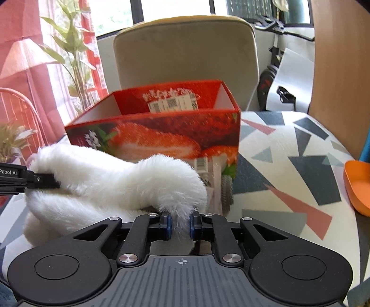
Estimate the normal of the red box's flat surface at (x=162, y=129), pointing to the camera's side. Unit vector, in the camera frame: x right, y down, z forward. (-0.09, 0.54, -0.84)
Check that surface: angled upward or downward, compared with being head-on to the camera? downward
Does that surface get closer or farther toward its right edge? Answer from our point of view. closer
